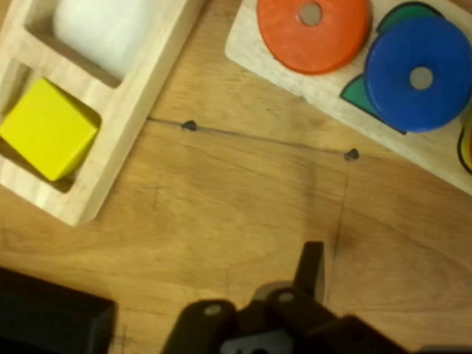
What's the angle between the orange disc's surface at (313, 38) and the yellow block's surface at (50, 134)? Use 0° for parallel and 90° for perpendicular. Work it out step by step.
Normal (right, down, forward): (-0.28, 0.31, -0.91)
Other normal: (-0.38, 0.19, -0.91)
Result: 9°
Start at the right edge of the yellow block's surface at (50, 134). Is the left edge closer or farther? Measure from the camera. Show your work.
Normal (right, down, forward): (-0.38, 0.19, -0.91)
Result: farther
